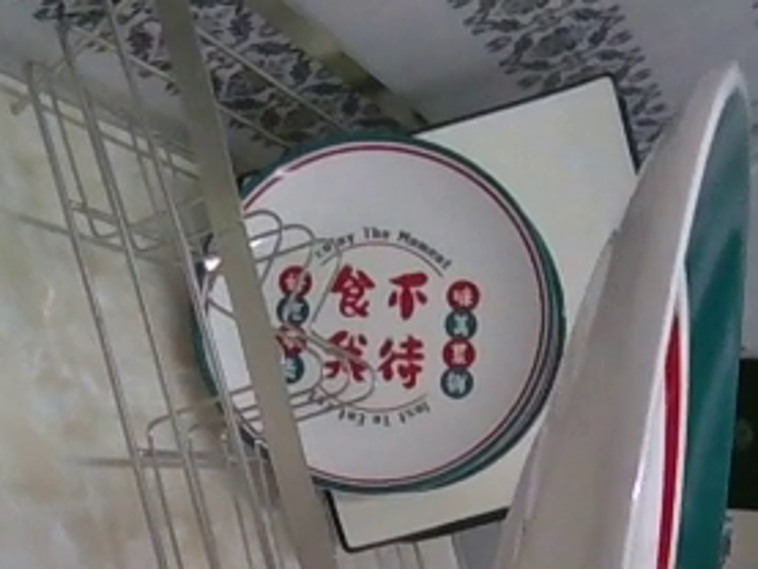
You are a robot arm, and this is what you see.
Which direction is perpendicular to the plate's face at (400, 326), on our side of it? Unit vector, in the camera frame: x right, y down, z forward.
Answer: [-0.01, -0.30, -0.95]
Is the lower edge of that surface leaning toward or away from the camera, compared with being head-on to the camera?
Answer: toward
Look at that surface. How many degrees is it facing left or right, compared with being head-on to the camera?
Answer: 0 degrees
